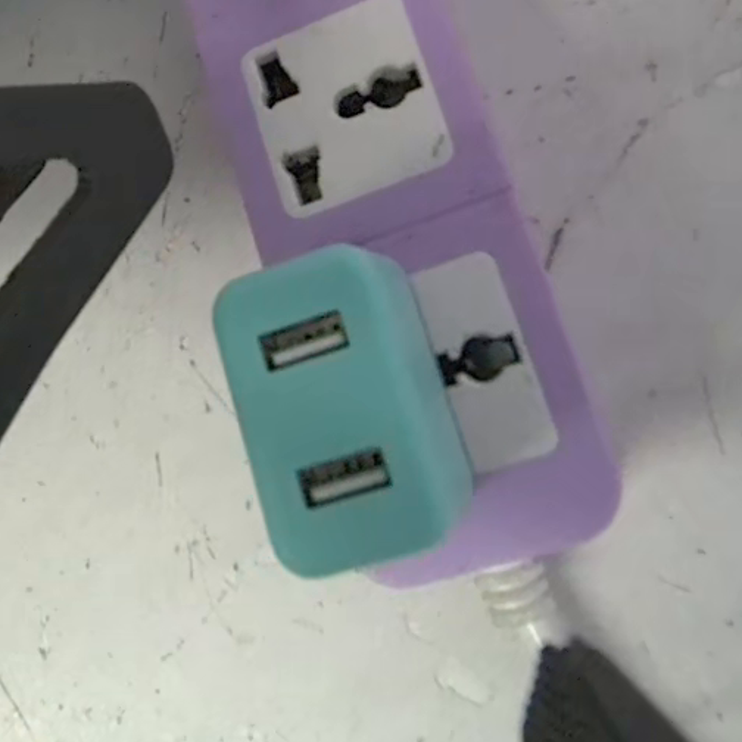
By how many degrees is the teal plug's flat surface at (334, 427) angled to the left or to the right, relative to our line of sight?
left by 11°
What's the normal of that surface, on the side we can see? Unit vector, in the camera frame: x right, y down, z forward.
[-0.16, 0.03, -0.99]
